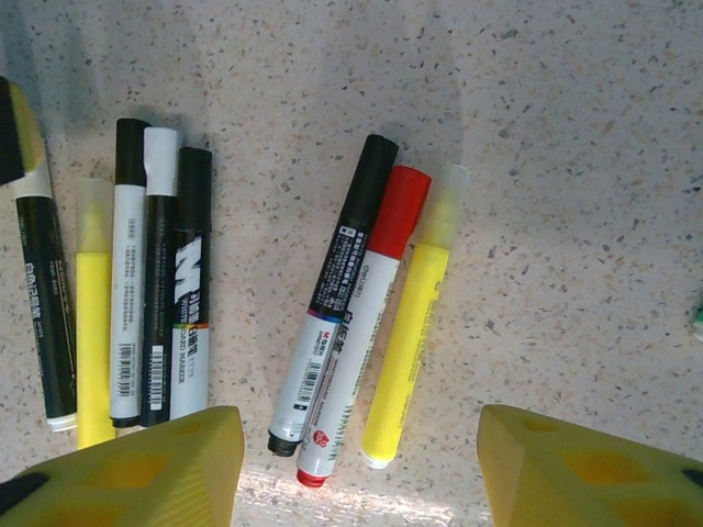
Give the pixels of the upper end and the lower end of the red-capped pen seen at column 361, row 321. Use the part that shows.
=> column 412, row 168 and column 306, row 486
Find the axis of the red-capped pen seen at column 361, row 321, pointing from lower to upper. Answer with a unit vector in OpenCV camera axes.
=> [0.31, -0.95, -0.02]
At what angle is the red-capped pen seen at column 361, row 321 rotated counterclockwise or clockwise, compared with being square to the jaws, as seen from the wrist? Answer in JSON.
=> {"direction": "CW", "degrees": 21}
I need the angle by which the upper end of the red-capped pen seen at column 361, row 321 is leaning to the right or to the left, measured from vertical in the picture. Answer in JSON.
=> {"direction": "right", "degrees": 18}
